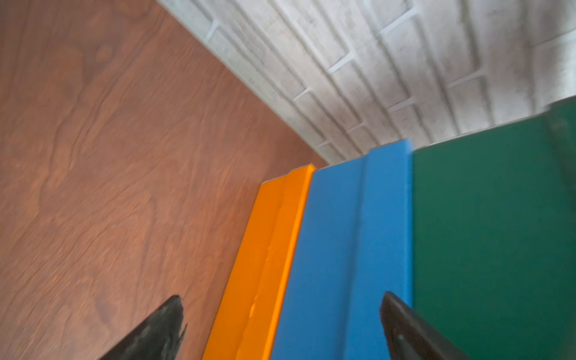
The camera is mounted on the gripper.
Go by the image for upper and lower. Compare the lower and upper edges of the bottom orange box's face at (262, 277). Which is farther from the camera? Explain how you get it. Normal (right, down, forward): x=-0.71, y=-0.49, z=-0.51
Result: the upper edge
